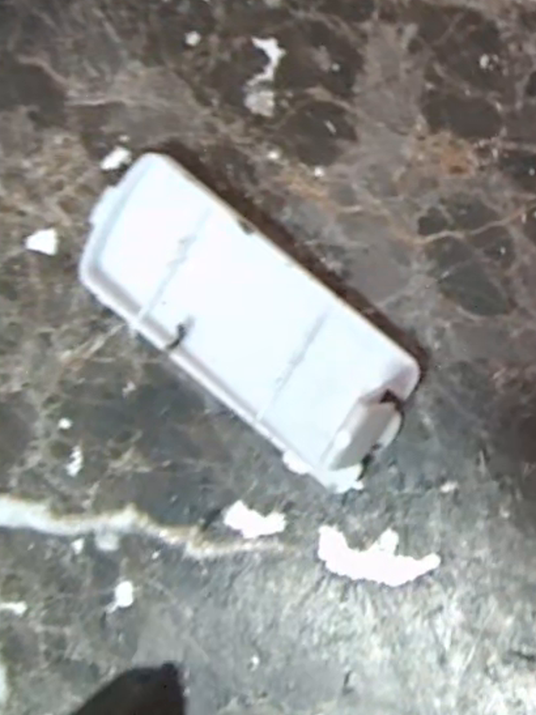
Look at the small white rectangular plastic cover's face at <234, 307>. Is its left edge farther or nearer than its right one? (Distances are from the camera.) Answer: Farther.
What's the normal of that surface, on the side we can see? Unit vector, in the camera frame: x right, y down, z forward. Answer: [-0.52, 0.15, -0.84]
